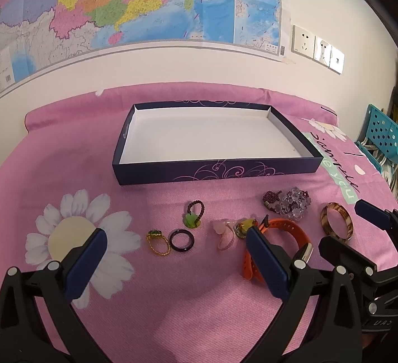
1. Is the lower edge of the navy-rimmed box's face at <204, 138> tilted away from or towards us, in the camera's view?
towards
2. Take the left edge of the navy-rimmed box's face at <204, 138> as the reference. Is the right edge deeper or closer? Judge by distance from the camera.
deeper
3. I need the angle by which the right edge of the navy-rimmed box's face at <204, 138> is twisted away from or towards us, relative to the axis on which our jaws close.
towards by 1°
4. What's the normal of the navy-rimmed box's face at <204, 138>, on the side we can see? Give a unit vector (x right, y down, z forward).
[0.09, -0.67, -0.74]
